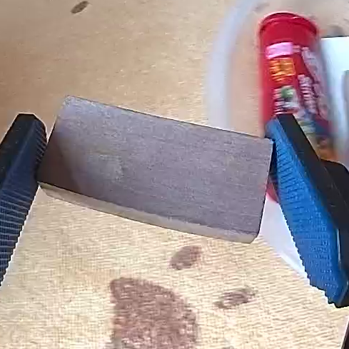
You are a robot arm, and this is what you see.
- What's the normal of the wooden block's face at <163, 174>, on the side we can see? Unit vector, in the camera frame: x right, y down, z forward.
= x=-0.02, y=-0.25, z=-0.97
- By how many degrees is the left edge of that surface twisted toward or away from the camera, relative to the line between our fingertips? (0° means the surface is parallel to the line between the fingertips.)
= Away from the camera by 3°
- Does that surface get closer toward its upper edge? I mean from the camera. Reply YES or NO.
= NO
